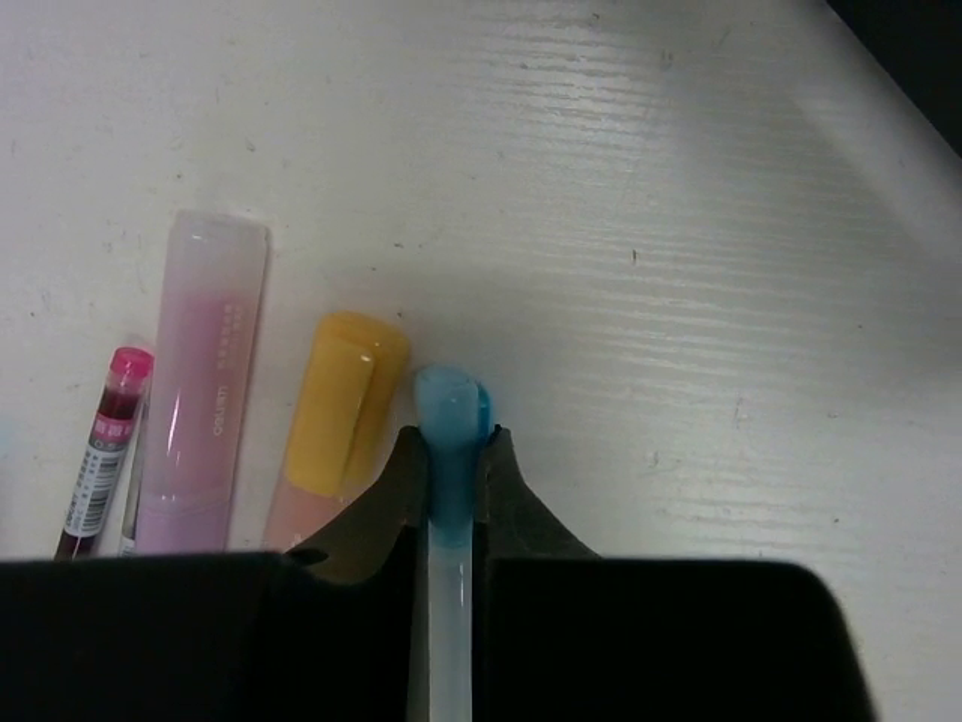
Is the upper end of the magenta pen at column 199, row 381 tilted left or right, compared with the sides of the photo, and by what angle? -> 6° right
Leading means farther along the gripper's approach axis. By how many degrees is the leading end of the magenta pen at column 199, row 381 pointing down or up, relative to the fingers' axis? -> 44° up
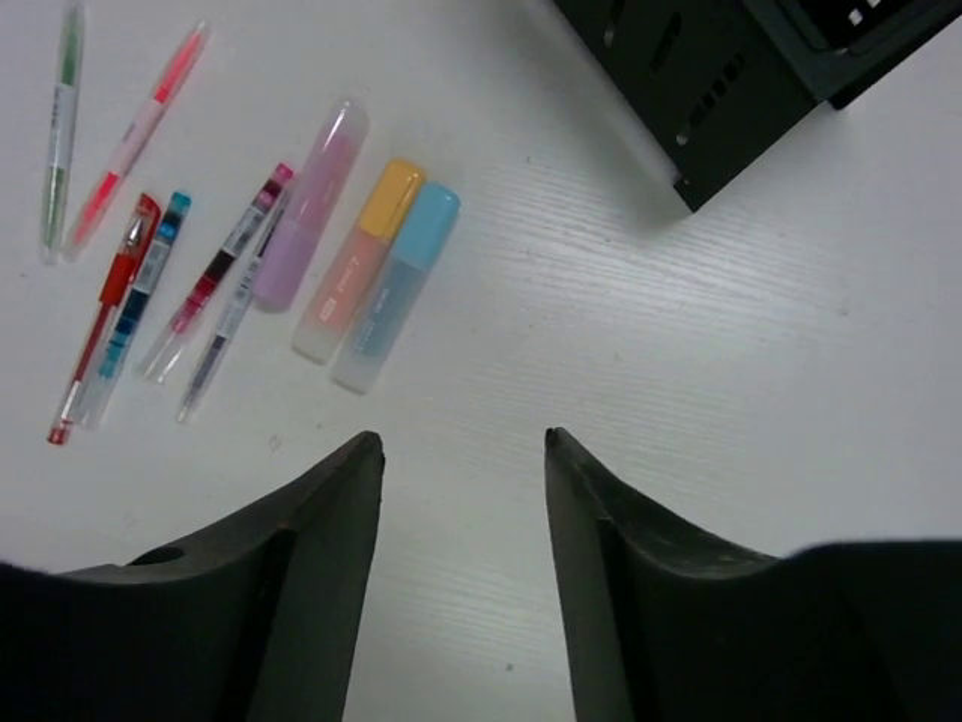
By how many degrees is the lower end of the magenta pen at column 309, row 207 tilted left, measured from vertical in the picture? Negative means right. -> 24
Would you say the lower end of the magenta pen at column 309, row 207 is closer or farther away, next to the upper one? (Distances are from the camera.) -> closer
